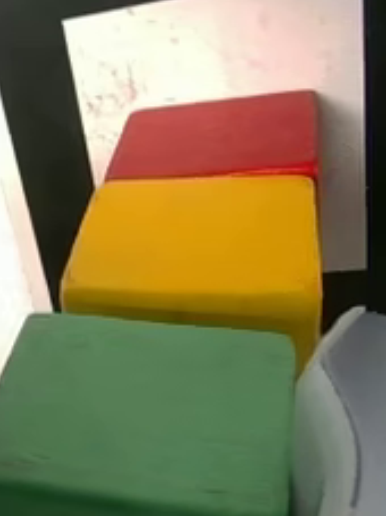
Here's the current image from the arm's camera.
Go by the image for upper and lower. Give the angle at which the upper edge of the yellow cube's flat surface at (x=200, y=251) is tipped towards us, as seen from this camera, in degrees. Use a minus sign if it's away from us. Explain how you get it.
Normal (right, down, forward): (-0.05, -0.85, -0.52)
Result: -59

